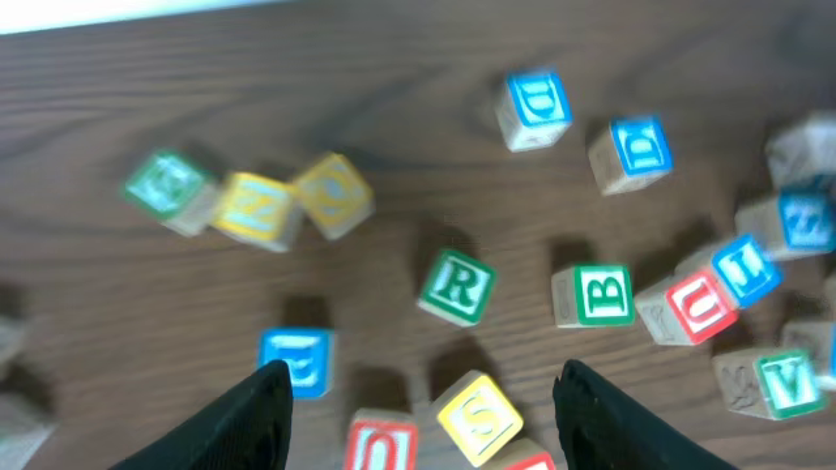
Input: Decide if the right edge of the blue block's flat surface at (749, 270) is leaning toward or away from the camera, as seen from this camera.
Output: away
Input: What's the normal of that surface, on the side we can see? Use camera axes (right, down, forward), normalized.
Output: (0.07, -0.24, -0.97)
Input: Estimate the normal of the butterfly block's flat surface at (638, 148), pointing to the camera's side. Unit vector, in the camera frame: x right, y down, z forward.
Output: (0.03, -0.24, -0.97)
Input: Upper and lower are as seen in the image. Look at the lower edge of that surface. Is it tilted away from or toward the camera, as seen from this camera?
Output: toward
